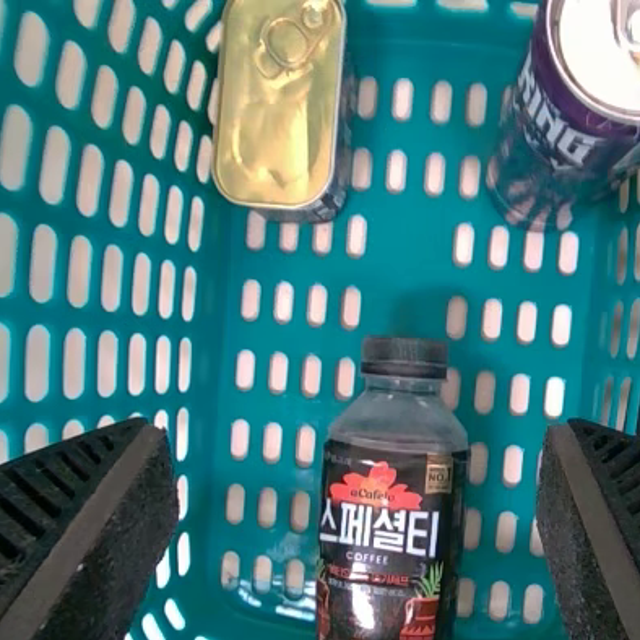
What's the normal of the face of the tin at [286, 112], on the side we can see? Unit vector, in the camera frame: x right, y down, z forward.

x=-0.18, y=-0.04, z=-0.98

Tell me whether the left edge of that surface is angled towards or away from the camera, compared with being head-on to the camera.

away from the camera

